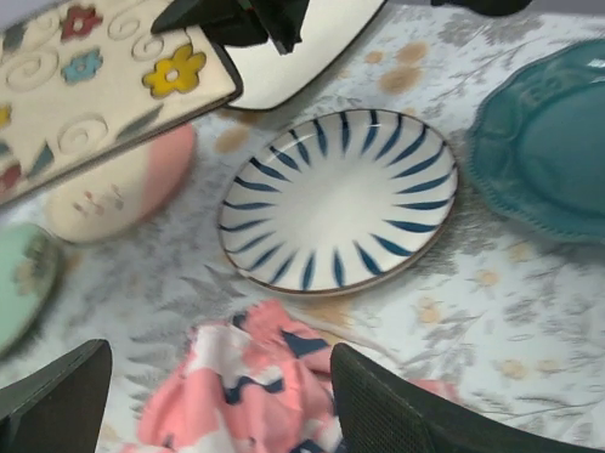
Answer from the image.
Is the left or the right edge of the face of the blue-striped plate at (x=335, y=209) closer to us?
Right
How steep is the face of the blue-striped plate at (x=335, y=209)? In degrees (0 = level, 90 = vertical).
1°
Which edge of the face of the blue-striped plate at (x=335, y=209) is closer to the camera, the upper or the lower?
Lower
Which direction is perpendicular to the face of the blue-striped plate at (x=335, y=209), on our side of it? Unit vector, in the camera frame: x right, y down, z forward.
(-0.28, -0.62, -0.73)
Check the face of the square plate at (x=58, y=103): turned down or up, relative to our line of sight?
Up
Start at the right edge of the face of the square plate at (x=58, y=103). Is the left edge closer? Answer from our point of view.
Nope
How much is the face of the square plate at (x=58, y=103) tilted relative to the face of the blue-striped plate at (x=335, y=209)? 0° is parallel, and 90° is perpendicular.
12°
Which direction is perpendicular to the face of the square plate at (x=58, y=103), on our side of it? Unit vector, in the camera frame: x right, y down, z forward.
(-0.08, -0.60, -0.79)
